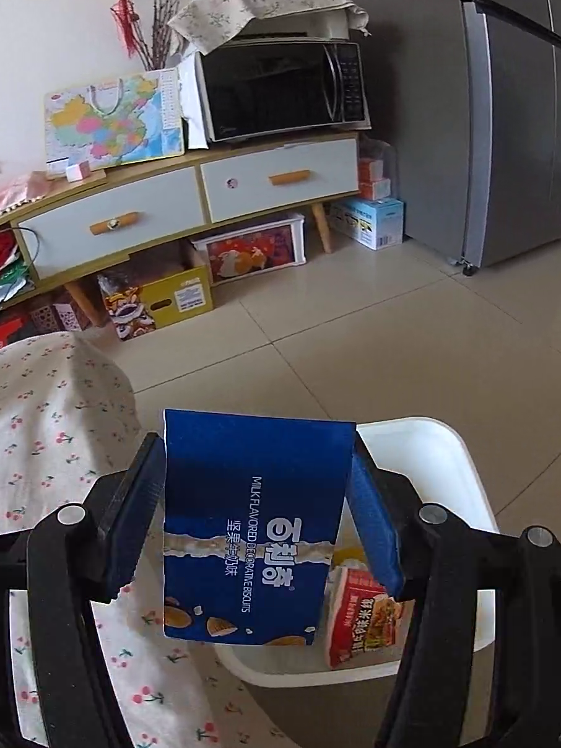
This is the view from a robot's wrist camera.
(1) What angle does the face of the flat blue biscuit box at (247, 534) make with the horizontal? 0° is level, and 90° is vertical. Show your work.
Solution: Normal (right, down, forward): x=0.08, y=0.10, z=-0.99
Up: x=-0.09, y=-0.73, z=-0.68
Result: 53°
